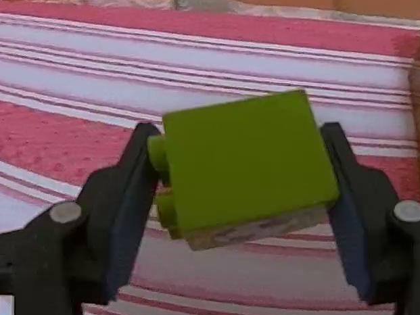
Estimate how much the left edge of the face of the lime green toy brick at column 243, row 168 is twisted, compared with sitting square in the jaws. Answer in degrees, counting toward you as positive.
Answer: -1
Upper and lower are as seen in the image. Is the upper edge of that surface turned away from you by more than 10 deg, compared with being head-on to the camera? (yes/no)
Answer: Yes.
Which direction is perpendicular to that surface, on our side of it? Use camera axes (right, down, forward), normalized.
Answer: [-0.06, -0.35, -0.93]
